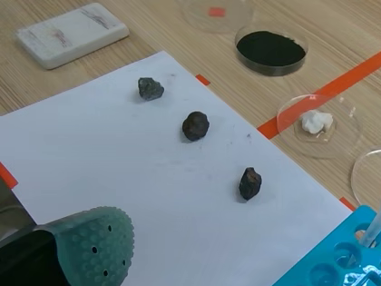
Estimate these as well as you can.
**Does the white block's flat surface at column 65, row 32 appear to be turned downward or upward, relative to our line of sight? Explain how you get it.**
Normal (right, down, forward): (-0.10, -0.64, -0.76)
Result: Upward.

